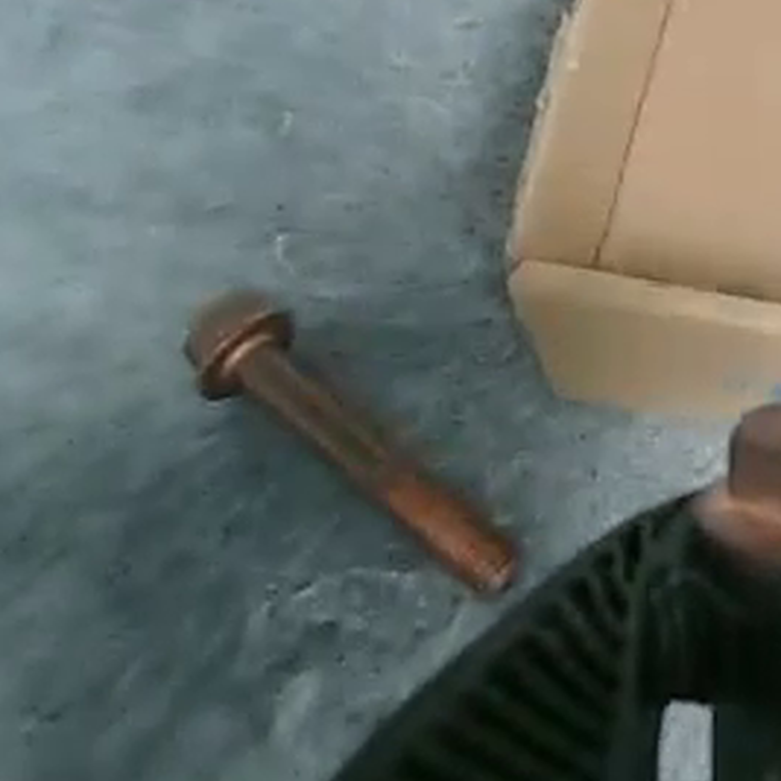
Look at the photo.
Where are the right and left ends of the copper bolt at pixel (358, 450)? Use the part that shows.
(511, 579) and (196, 312)
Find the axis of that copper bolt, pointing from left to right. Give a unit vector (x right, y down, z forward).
[0.69, 0.62, -0.37]
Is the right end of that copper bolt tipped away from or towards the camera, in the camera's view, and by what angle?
Towards the camera by 21°
